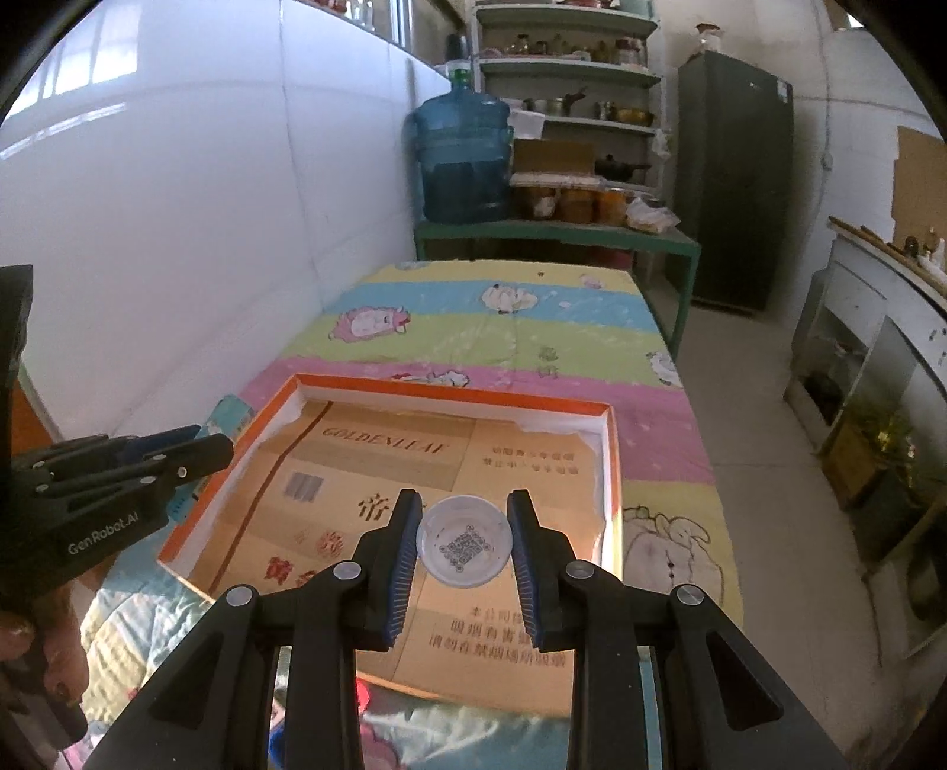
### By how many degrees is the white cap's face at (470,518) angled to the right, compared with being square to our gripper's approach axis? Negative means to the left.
-10

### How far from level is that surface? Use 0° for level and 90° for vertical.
32°

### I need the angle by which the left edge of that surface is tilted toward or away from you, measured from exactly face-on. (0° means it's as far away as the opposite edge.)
7° away

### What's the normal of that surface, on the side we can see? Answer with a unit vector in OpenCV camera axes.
(-0.12, -0.37, -0.92)

